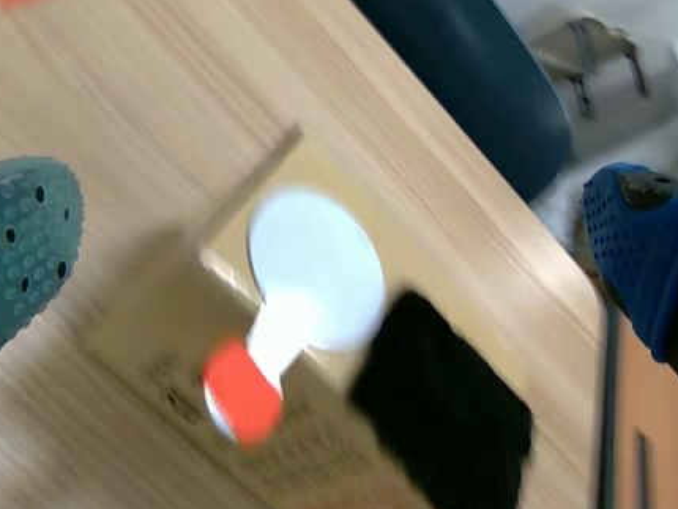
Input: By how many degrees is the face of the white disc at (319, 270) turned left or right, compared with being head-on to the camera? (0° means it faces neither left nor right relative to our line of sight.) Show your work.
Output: Normal (right, down, forward): (0.62, -0.39, -0.68)
Result: 40° right
